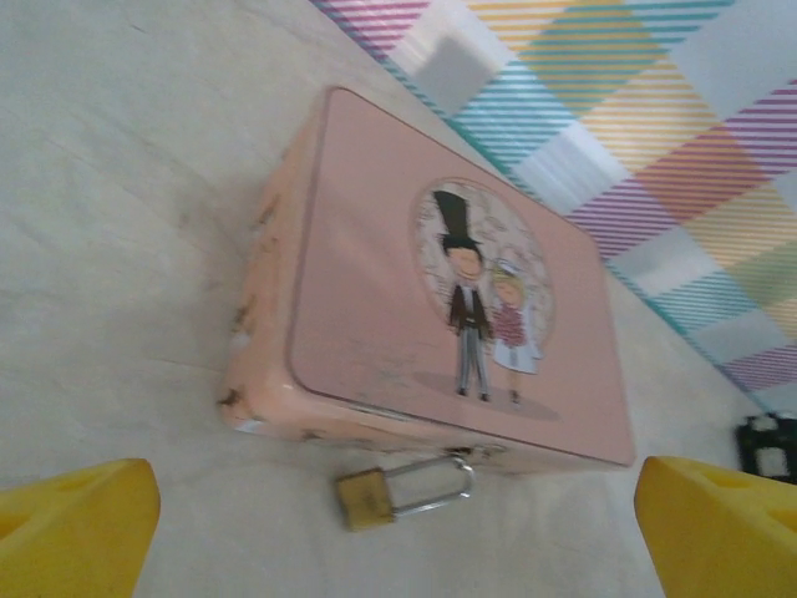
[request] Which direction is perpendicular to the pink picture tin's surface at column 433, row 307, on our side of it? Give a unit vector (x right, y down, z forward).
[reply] x=0.59, y=-0.36, z=-0.73
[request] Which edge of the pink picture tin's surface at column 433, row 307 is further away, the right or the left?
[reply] The right edge
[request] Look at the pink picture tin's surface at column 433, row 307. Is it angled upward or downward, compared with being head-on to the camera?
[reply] Upward
